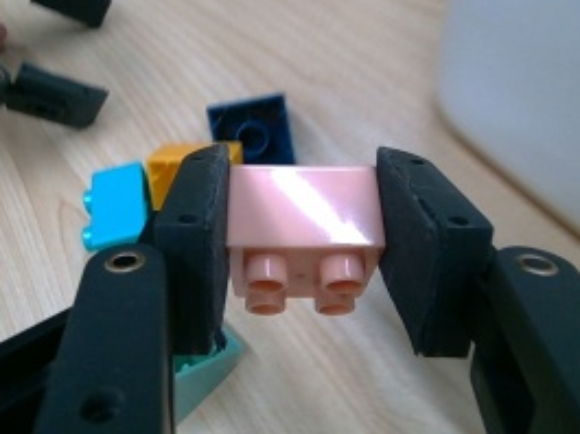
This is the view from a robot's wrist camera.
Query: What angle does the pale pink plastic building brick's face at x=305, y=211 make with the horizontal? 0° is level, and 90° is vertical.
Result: 10 deg.
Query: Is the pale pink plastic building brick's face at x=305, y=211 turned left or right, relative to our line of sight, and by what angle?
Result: 6 deg right.
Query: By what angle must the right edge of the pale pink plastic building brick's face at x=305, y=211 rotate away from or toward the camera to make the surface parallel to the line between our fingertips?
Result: Turn it 1 deg toward the camera.
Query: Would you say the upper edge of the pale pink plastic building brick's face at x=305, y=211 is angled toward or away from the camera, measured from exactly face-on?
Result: Away.
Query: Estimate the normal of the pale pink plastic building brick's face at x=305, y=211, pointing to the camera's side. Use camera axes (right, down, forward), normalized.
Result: (0.07, -0.43, -0.90)
